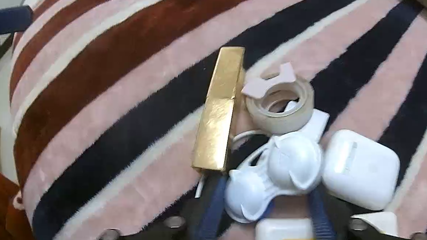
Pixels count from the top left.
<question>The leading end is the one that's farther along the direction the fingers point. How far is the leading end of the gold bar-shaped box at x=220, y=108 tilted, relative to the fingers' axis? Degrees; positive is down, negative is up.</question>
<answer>-49</answer>
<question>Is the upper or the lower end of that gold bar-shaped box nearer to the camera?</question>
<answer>lower</answer>
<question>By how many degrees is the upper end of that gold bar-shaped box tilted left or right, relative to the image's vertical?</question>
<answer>12 degrees right</answer>
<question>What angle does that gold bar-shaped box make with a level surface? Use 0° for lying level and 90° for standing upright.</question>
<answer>0 degrees</answer>
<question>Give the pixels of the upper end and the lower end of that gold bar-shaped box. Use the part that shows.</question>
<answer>x=235, y=45 and x=207, y=172</answer>
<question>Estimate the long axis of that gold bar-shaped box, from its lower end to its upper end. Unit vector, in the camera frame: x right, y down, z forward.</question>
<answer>x=0.19, y=-0.89, z=0.42</answer>
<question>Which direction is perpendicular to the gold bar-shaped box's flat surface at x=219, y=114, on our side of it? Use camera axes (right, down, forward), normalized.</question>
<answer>x=-0.20, y=-0.45, z=-0.87</answer>
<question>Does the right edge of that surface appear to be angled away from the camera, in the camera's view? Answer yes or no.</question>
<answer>no</answer>
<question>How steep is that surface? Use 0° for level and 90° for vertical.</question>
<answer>5 degrees</answer>
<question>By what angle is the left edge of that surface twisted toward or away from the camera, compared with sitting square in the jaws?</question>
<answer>1 degree away</answer>
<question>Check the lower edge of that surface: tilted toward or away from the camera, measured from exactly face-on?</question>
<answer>toward</answer>
